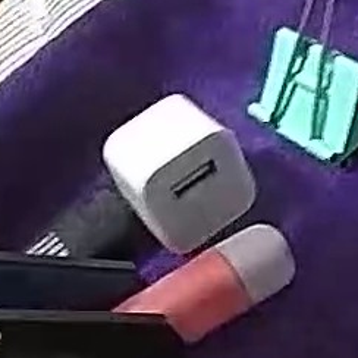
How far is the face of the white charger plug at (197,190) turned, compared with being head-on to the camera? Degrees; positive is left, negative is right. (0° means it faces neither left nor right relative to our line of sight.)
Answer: -26
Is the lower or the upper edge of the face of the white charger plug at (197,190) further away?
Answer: Lower
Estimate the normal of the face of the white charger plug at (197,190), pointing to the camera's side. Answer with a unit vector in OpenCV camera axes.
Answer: x=0.39, y=0.36, z=-0.85
